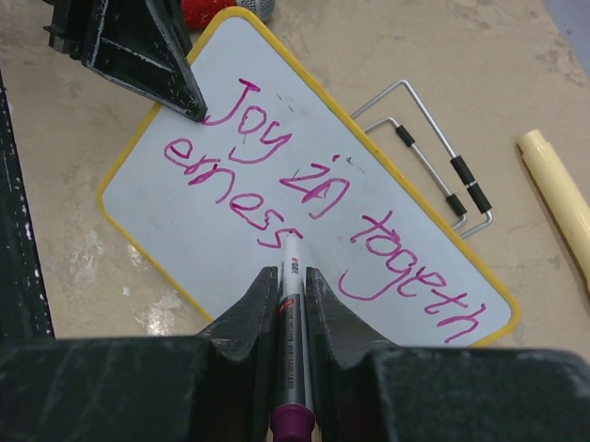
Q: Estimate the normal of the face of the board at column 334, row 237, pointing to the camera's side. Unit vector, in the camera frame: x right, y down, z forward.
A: [-0.23, 0.27, -0.93]
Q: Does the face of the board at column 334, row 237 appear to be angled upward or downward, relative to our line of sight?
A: downward
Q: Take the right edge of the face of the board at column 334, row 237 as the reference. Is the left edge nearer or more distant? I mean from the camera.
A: more distant
